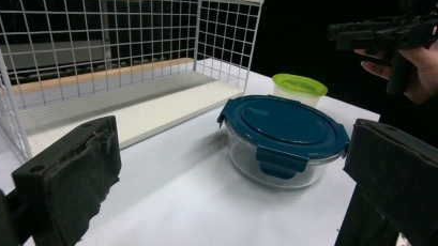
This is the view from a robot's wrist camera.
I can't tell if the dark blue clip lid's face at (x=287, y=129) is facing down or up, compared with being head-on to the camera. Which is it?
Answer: Up.
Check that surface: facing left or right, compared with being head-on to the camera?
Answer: Right.
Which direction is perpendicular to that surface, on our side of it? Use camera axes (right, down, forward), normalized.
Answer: [0.12, -0.85, -0.51]
